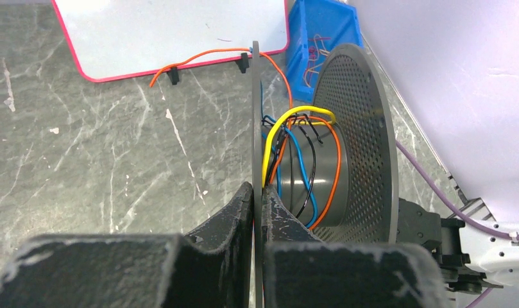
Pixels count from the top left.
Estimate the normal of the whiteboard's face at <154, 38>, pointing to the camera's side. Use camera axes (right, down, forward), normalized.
[0.45, 0.33, -0.83]
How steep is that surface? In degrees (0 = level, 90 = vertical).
42°
